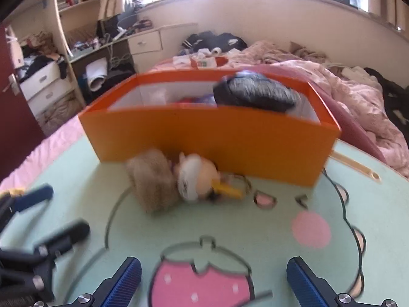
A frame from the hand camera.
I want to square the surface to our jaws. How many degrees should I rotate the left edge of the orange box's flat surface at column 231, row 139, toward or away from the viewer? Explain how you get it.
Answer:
Normal (right, down, forward): [-0.21, 0.65, -0.73]
Line between the fingertips: [1.00, 0.00, -0.04]
Result: Turn it 10 degrees toward the viewer.
